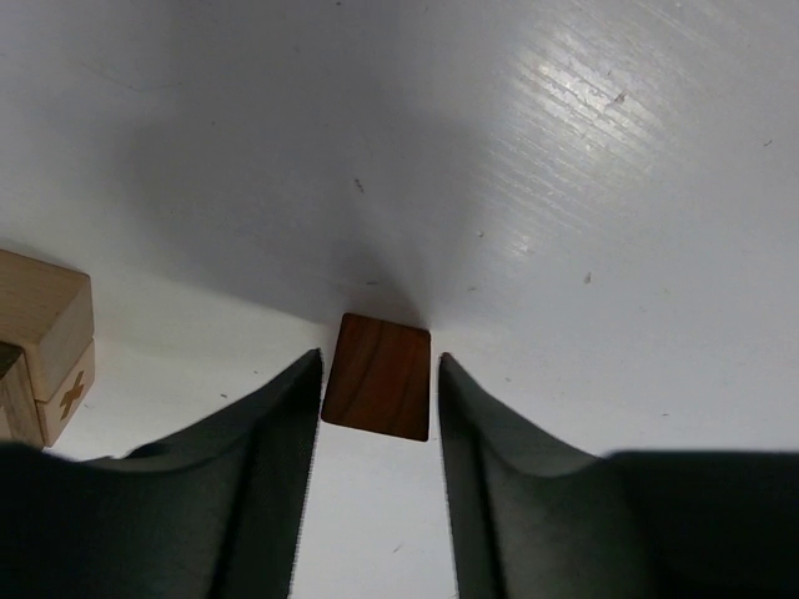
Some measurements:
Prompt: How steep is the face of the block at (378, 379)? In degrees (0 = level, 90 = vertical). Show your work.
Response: Normal (right, down, forward): [0.22, -0.69, -0.69]
Up: [-0.04, 0.68, -0.74]
Result: 88 deg

